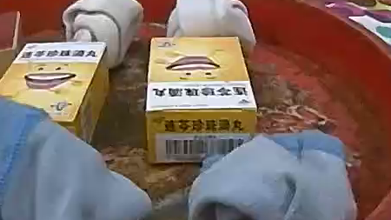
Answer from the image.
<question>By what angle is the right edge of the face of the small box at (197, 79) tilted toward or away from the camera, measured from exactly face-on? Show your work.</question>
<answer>Normal (right, down, forward): [0.00, -0.86, -0.50]
Result: Away by 1°</answer>
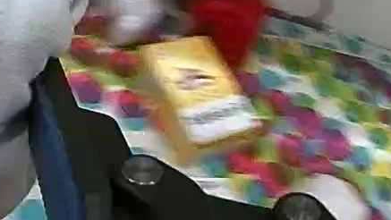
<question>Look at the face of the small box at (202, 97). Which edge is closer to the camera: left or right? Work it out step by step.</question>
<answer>Normal (right, down, forward): [0.33, -0.59, -0.74]
Result: Left</answer>
